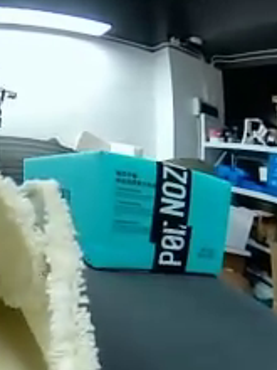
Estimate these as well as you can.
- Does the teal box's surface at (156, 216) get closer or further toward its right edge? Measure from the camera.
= further
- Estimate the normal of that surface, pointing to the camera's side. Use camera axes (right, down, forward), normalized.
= [0.54, 0.06, -0.84]
